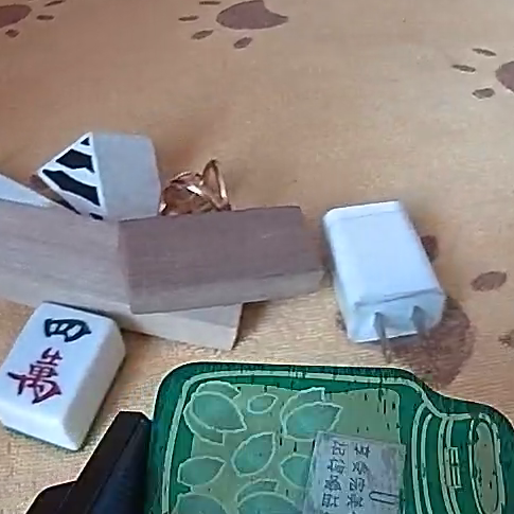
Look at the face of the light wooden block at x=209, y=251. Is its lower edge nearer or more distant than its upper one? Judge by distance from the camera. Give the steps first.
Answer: Normal (right, down, forward): x=0.17, y=-0.53, z=-0.83
Result: Nearer
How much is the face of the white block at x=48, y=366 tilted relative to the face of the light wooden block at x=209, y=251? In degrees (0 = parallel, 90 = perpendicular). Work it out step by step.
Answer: Normal (right, down, forward): x=-0.07, y=-0.68, z=-0.73
Other normal: x=0.17, y=-0.53, z=-0.83
Result: 17 deg
